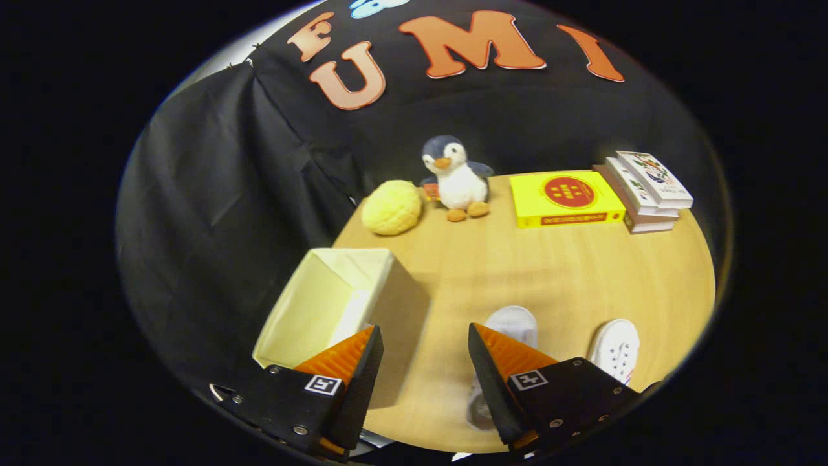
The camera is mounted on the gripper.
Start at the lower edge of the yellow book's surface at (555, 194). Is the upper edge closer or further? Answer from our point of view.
further
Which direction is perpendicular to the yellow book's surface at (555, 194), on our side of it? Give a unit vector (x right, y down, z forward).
x=-0.39, y=-0.66, z=-0.64
